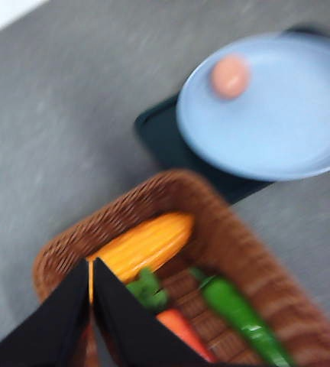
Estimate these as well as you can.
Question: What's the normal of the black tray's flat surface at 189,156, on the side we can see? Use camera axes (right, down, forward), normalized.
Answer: (-0.10, -0.44, -0.89)

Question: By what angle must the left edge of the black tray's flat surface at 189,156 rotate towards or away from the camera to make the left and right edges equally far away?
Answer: turn it 3 degrees towards the camera

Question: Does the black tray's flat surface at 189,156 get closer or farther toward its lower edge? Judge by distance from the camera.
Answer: closer

